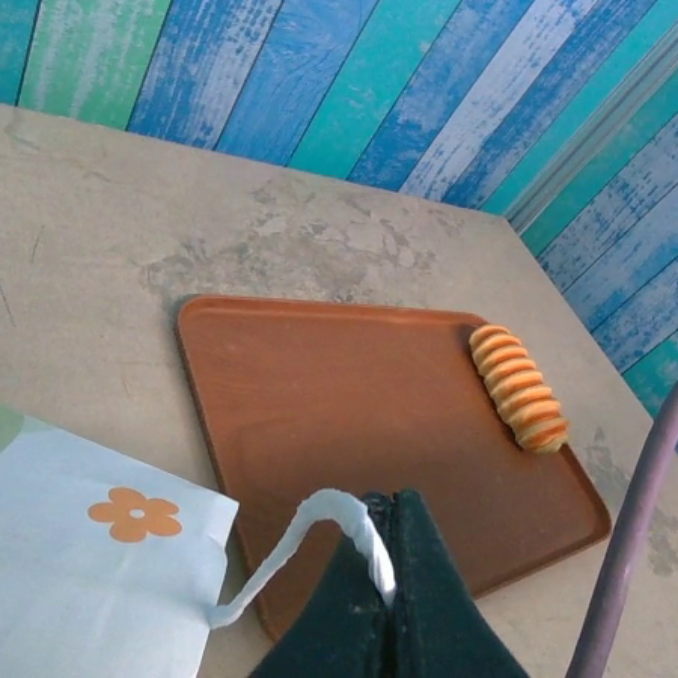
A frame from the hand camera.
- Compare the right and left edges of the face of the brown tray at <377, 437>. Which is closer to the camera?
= left
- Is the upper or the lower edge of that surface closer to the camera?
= lower
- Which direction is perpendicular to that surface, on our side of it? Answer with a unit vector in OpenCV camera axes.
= [0.50, -0.60, -0.62]
